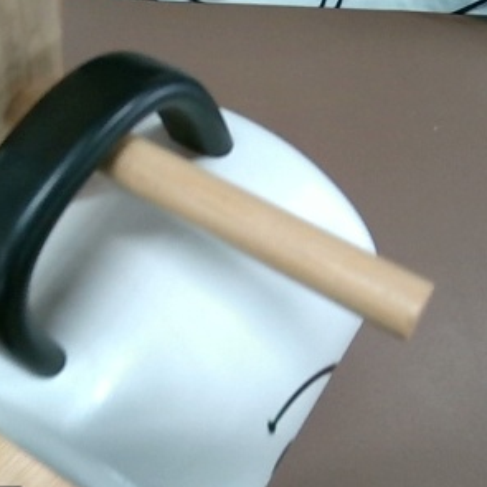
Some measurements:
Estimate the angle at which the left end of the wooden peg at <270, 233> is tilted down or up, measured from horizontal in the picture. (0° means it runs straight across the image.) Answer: 28 deg up.
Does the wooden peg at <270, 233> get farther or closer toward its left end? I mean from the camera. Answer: Farther.
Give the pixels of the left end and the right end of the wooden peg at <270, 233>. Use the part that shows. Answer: <116, 152> and <423, 314>
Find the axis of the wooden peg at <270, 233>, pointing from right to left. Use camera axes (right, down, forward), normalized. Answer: (-0.84, -0.45, 0.29)
